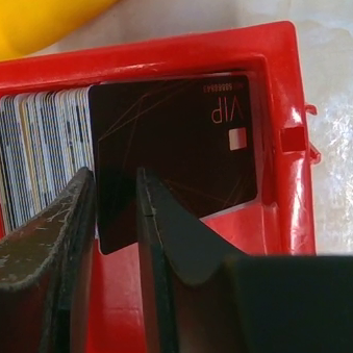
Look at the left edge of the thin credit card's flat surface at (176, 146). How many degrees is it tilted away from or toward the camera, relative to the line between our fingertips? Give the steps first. Normal (right, down, forward): [0.47, 0.25, -0.85]
Line between the fingertips: [0.99, 0.00, 0.11]
Result: Toward by 22 degrees
